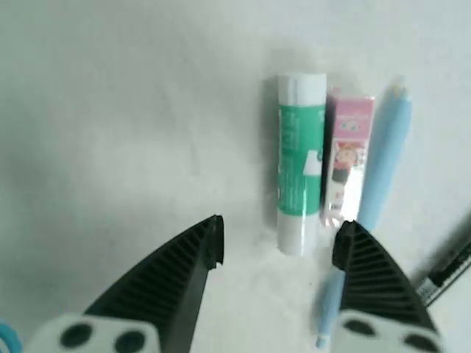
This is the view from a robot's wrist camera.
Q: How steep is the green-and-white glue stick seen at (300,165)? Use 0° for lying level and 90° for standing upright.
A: 4 degrees
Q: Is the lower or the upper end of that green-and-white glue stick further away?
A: lower
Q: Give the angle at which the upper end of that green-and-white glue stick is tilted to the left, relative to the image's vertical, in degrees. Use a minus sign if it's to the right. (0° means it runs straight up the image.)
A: -2
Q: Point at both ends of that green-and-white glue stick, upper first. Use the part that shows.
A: (303,72) and (297,255)
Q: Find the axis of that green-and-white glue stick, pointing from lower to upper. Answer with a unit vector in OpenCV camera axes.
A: [-0.05, -0.91, -0.41]
